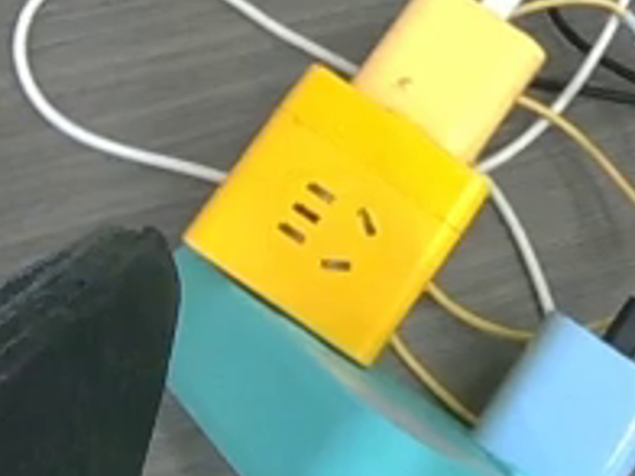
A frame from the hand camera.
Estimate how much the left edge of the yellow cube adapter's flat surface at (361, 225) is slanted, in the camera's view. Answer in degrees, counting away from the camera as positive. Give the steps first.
Normal (right, down, forward): [-0.06, -0.06, -1.00]
Result: 1
